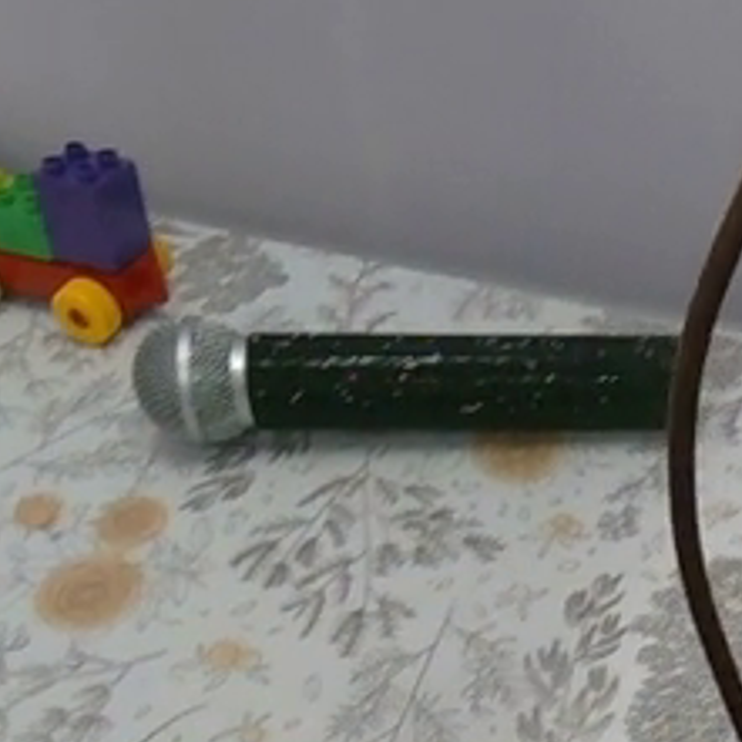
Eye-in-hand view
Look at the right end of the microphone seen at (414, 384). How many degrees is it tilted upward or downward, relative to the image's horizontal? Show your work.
Ends: right (676, 384); left (133, 385)
Result: 0 deg

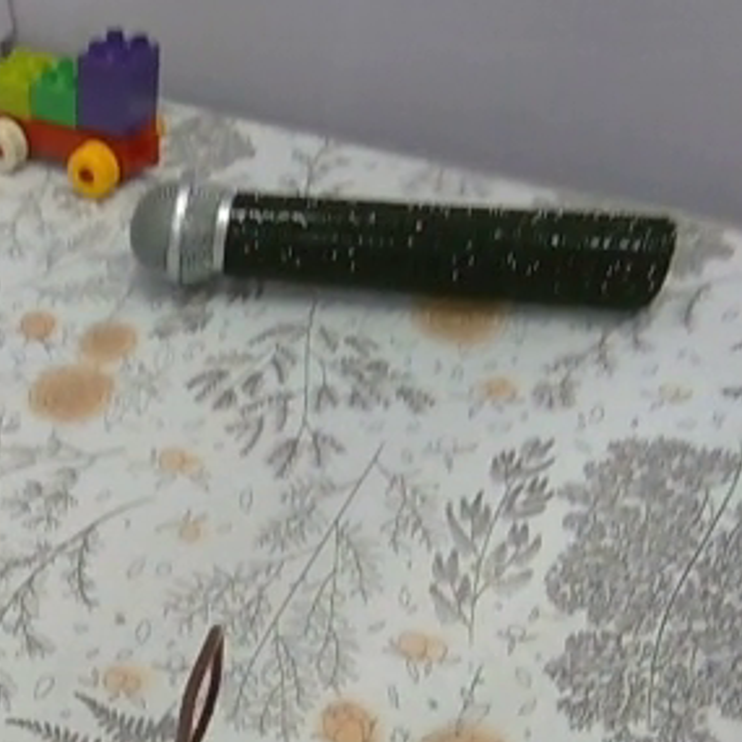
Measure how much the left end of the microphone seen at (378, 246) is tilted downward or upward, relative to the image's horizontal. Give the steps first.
Ends: left (130, 227); right (668, 267)
Result: 4 deg up

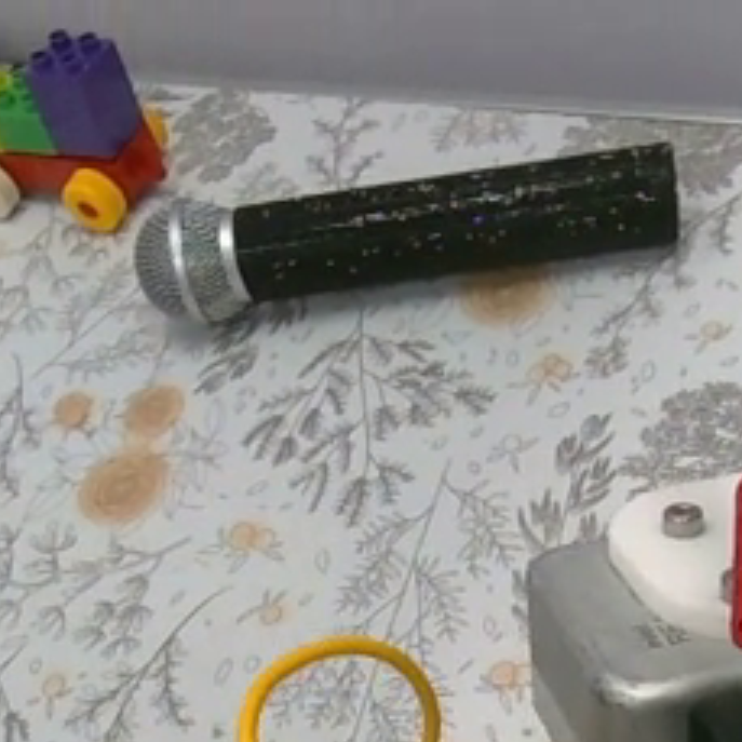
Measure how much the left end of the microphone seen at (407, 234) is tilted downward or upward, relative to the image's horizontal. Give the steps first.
Ends: left (138, 279); right (676, 191)
Result: 9 deg down

